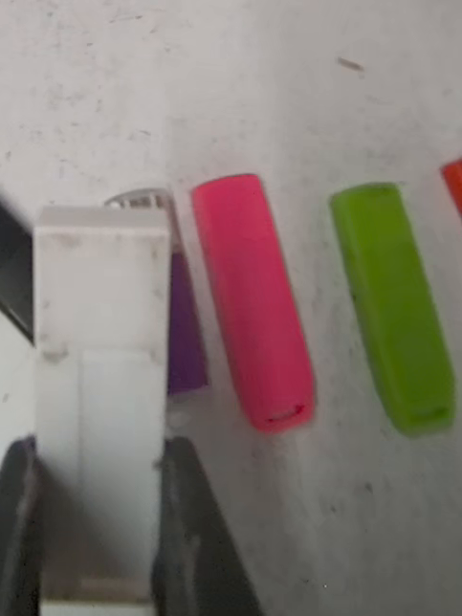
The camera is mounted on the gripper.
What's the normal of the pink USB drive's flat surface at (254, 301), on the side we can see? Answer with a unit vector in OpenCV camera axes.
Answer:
x=0.38, y=-0.05, z=-0.92
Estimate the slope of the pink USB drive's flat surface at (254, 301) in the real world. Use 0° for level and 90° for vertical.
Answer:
2°
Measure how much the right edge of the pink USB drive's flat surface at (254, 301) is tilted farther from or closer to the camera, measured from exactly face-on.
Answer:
24° farther from the camera
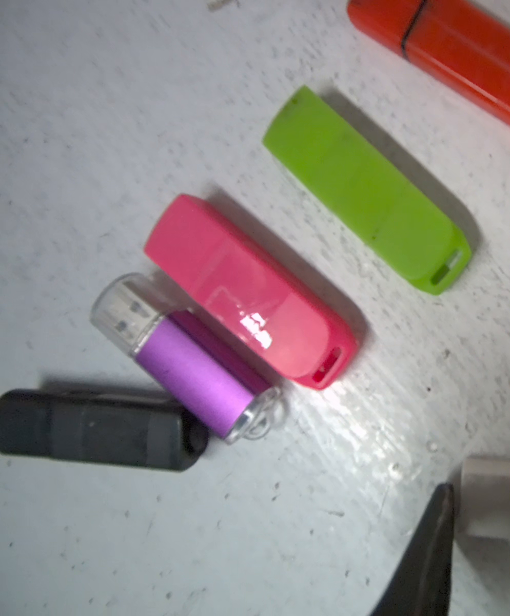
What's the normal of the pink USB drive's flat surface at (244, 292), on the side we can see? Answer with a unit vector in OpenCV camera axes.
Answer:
x=-0.58, y=0.05, z=-0.82
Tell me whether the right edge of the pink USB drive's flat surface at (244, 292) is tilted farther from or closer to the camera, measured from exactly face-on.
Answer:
closer to the camera
